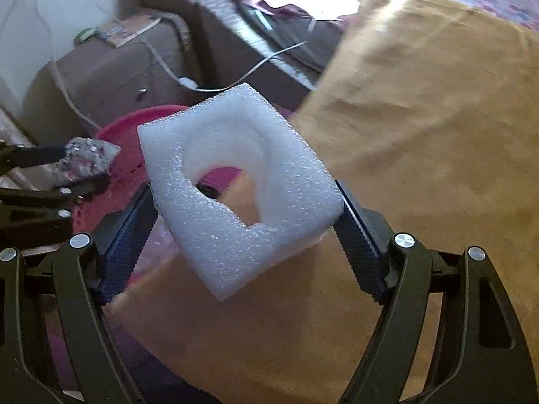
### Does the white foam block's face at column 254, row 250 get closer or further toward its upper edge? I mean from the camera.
further

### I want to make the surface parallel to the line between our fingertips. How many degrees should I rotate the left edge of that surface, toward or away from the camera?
turn it toward the camera by 2°

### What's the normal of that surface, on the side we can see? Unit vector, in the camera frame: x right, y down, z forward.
[0.04, -0.39, -0.92]

